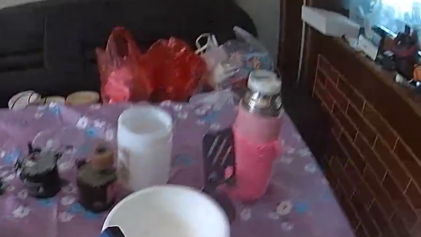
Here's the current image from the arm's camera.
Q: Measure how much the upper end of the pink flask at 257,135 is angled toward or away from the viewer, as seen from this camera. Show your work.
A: Ends: upper 261,68; lower 245,202
Axis, lower to upper (right, down, forward): x=0.06, y=-0.95, z=-0.31
Result: 21° toward
